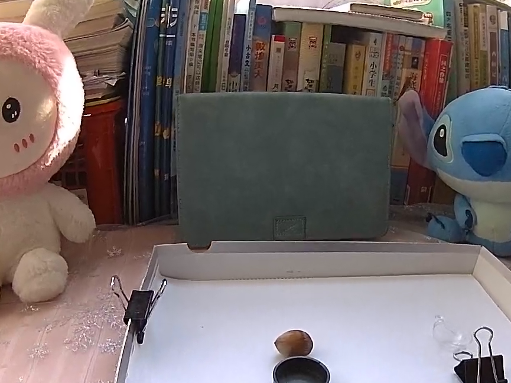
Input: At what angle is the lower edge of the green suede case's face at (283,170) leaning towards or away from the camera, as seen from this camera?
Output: 2 degrees away
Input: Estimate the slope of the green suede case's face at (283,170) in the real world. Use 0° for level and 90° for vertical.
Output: 75 degrees
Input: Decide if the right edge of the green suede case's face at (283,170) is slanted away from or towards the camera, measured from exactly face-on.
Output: away
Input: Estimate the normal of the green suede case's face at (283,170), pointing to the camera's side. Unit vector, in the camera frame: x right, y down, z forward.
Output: x=0.14, y=0.08, z=-0.99
